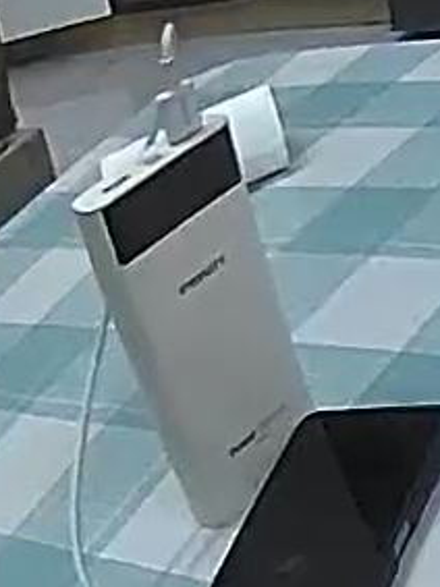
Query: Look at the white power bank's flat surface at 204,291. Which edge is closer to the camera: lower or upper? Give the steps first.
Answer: Normal (right, down, forward): (0.54, 0.13, -0.83)
Result: the upper edge
